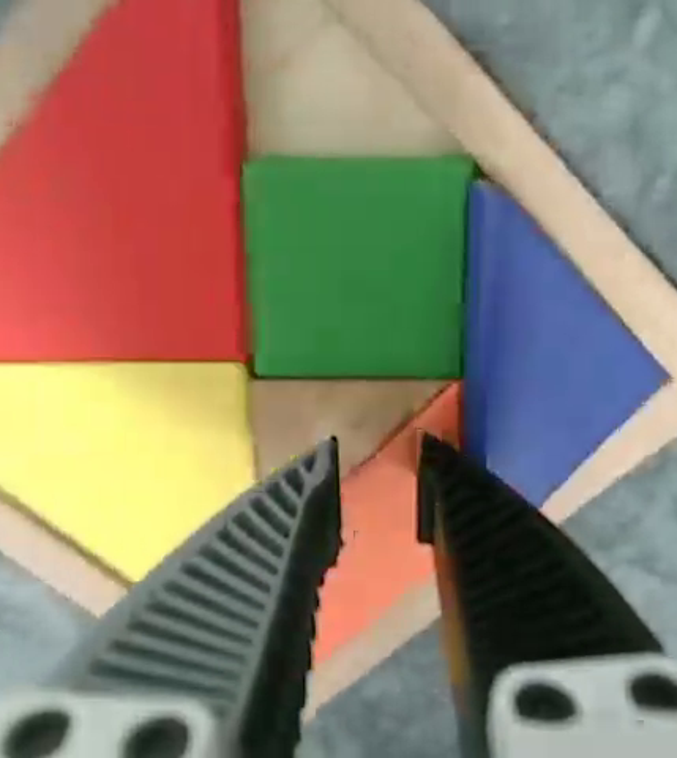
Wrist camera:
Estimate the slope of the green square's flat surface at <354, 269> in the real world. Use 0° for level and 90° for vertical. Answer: 3 deg
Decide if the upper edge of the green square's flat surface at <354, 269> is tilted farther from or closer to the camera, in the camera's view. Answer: closer to the camera
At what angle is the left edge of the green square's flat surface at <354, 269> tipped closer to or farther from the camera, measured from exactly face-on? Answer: farther from the camera by 4 deg
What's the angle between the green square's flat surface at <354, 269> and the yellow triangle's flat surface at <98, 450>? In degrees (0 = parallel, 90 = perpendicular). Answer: 2 deg
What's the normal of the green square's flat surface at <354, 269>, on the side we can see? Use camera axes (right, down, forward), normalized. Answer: (-0.08, 0.40, -0.91)
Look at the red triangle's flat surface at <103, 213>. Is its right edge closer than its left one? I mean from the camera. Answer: yes
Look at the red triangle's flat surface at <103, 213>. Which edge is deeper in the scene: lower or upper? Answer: the lower edge
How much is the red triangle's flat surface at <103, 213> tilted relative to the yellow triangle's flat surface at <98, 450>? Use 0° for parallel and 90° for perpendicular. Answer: 1 deg
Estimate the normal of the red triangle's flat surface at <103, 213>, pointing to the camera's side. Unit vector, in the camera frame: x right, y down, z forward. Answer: (-0.09, 0.42, -0.90)
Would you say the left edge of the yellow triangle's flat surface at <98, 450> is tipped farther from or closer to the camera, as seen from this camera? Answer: farther from the camera
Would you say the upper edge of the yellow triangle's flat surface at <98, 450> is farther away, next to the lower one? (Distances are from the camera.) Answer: no
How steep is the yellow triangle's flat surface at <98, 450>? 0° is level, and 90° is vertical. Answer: 1 deg
